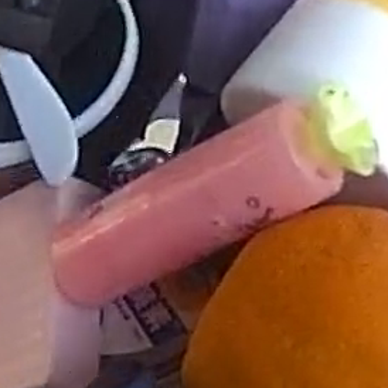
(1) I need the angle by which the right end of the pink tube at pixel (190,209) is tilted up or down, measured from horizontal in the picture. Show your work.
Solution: Ends: right (327,138); left (53,280)
Result: 27° up
